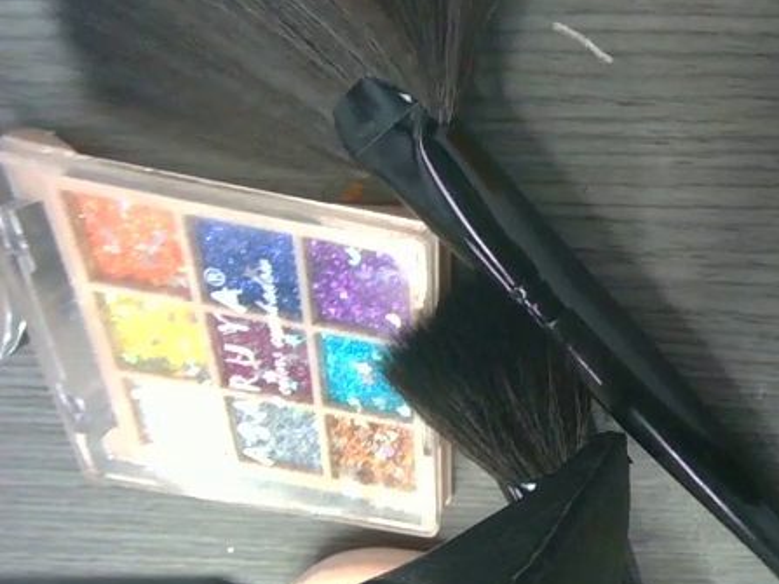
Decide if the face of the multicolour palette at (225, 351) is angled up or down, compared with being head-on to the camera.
down
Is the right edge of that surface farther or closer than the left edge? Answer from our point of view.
closer
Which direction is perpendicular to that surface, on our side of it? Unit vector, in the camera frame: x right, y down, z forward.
[-0.38, 0.48, -0.79]
